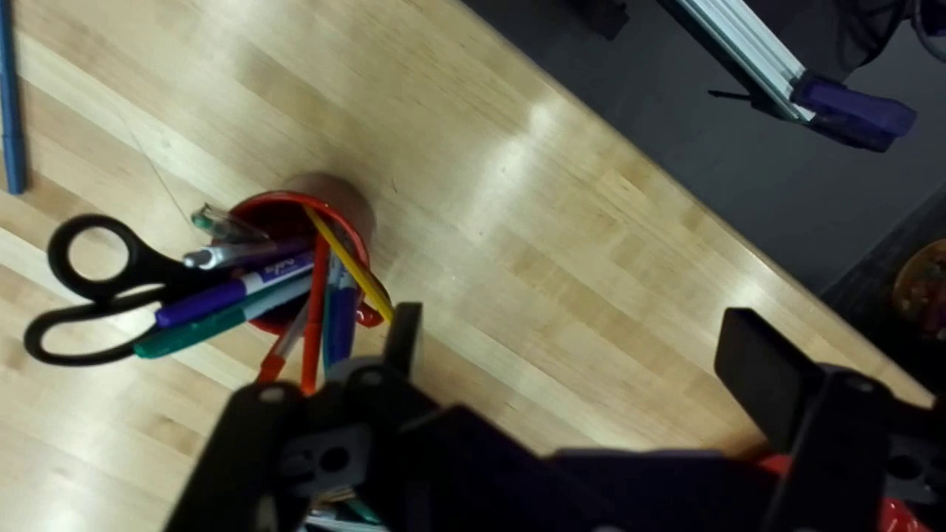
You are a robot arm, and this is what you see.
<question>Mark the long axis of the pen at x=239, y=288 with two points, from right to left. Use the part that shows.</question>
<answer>x=313, y=257 and x=156, y=322</answer>
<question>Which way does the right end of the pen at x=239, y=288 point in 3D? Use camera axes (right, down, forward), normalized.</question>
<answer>(0.57, -0.34, 0.75)</answer>
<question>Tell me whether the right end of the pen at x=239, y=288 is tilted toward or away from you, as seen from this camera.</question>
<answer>Away from me.</answer>
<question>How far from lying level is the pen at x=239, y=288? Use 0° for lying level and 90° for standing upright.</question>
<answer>52 degrees.</answer>
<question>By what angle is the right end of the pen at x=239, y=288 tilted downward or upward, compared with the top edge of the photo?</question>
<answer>Upward by 22 degrees.</answer>
